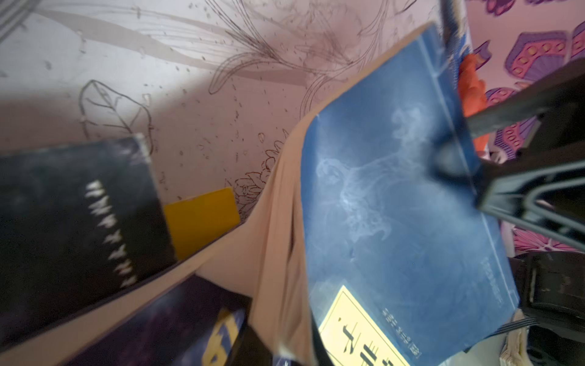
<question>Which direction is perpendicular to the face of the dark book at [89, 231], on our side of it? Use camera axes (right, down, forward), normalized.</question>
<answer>x=0.65, y=0.12, z=-0.75</answer>
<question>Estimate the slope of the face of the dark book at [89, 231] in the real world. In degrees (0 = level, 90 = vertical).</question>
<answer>9 degrees</answer>
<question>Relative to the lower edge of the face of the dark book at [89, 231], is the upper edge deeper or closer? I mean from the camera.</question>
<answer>Closer</answer>
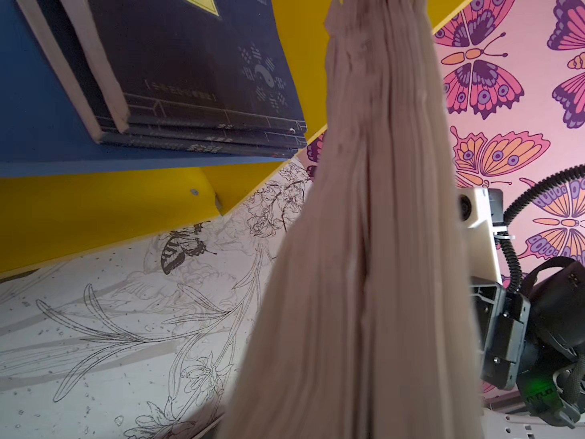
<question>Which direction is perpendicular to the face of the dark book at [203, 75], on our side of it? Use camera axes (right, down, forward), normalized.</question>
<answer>x=0.77, y=-0.28, z=-0.58</answer>
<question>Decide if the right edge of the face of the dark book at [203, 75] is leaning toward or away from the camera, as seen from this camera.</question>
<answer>Away</answer>
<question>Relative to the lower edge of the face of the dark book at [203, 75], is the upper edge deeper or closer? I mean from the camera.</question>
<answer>Deeper</answer>
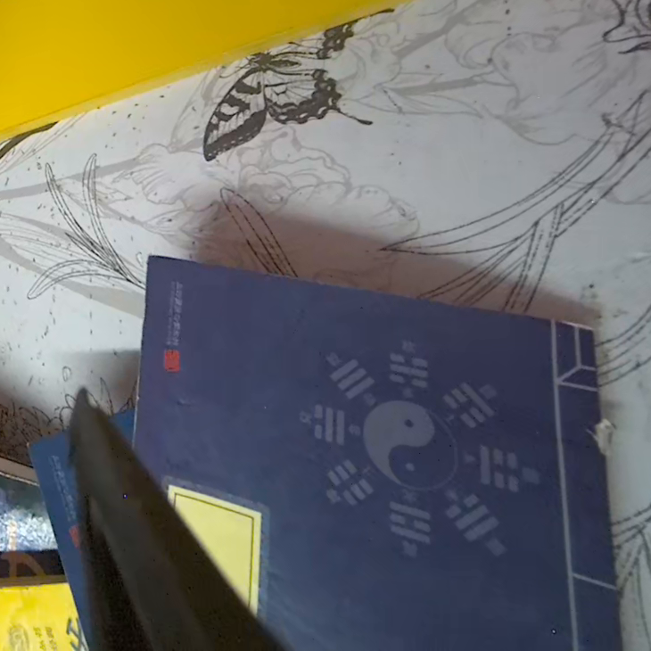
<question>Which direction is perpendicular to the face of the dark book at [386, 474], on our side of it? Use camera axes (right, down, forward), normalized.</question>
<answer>x=0.11, y=-0.02, z=-0.99</answer>
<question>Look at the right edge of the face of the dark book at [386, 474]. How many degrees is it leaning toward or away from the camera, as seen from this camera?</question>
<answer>9 degrees away</answer>
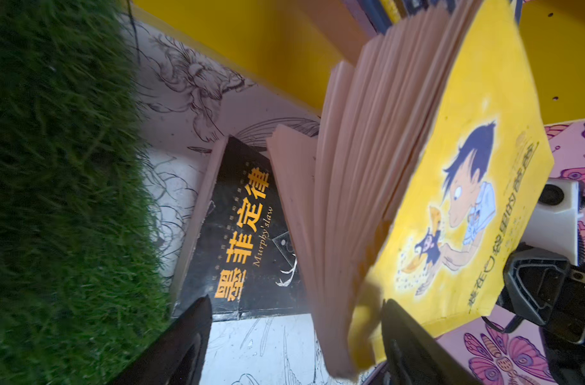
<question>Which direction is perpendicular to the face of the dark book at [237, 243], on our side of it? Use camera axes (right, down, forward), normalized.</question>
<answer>x=0.74, y=0.05, z=-0.67</answer>
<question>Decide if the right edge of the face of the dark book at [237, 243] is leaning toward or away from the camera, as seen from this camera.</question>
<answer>Away</answer>
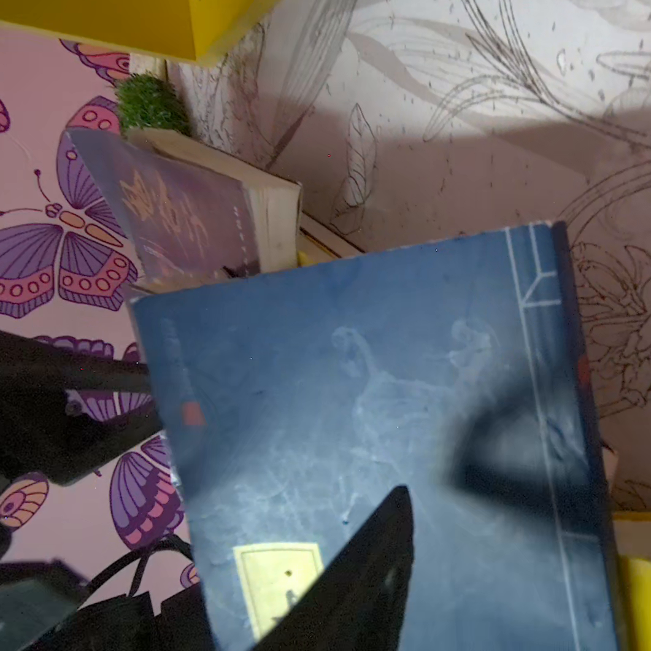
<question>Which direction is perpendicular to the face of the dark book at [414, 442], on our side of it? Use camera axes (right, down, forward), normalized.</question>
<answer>x=-0.71, y=0.21, z=-0.67</answer>
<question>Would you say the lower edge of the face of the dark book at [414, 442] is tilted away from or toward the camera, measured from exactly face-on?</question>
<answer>Away</answer>
